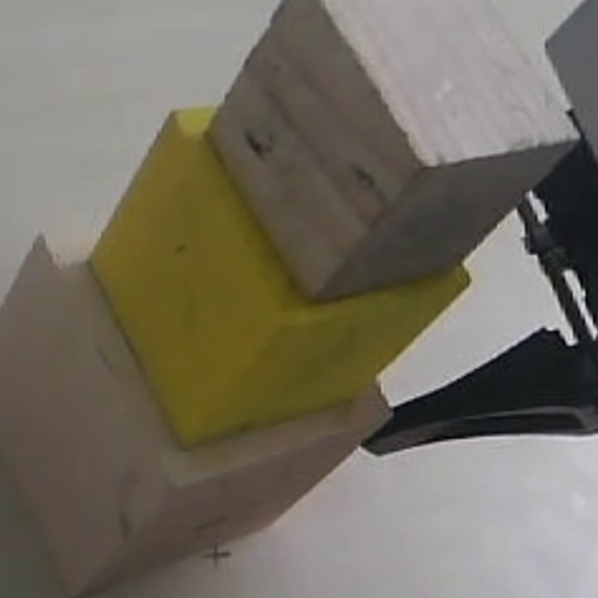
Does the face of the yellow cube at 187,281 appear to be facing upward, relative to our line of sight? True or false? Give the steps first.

Normal (right, down, forward): [-0.76, 0.13, -0.64]
Result: False

